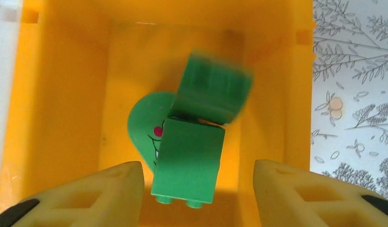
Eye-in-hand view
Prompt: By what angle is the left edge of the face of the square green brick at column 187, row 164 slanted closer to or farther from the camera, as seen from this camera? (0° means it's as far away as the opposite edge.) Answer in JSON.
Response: {"direction": "closer", "degrees": 2}

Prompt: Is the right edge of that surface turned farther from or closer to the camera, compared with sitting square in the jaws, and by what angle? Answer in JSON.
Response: {"direction": "farther", "degrees": 4}

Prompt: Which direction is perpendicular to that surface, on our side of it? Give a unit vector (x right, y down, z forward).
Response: [0.06, 0.07, -1.00]

